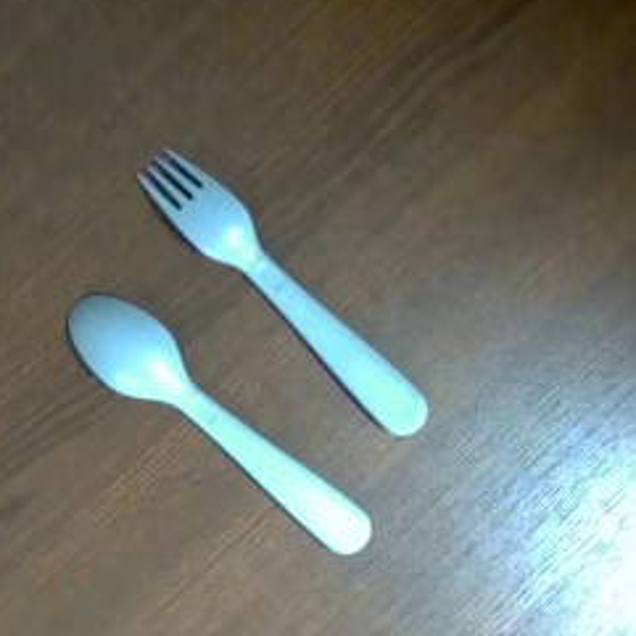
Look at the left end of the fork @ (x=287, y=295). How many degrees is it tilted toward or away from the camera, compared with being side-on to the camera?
8 degrees toward the camera.

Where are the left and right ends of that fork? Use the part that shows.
(x=152, y=161) and (x=419, y=427)

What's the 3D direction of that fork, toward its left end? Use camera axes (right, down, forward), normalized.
x=-0.70, y=-0.70, z=-0.17

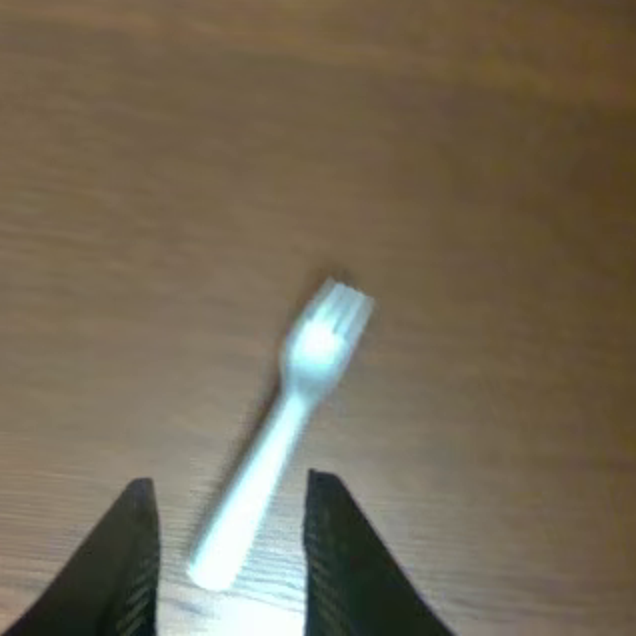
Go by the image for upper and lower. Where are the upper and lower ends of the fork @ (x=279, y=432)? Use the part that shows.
(x=350, y=288) and (x=202, y=587)

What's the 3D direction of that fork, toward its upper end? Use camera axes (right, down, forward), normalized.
x=0.44, y=-0.90, z=-0.02

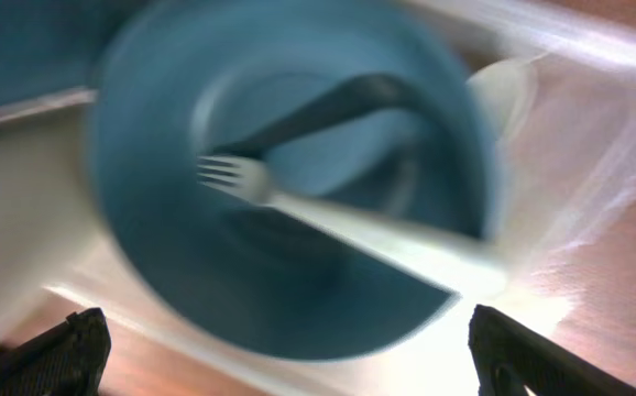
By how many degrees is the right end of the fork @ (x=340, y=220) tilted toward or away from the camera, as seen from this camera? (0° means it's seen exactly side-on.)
37 degrees toward the camera.

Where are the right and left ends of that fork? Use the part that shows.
(x=503, y=289) and (x=199, y=161)

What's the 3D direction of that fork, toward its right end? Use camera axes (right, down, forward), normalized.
x=0.76, y=0.30, z=-0.57

